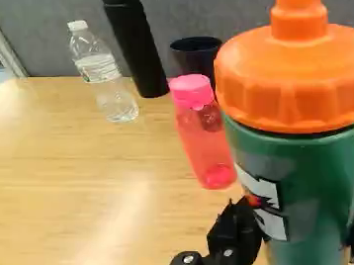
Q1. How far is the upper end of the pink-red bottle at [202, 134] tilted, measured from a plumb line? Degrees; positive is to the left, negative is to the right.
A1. 0

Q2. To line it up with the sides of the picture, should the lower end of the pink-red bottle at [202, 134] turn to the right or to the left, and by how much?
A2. turn it left by 16 degrees

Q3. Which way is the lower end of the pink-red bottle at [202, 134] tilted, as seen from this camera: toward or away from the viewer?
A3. away

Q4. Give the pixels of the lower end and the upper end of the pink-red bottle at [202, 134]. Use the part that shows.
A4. [218, 189] and [184, 75]

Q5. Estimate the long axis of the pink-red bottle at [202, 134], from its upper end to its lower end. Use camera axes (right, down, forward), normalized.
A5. [0.25, 0.82, 0.51]

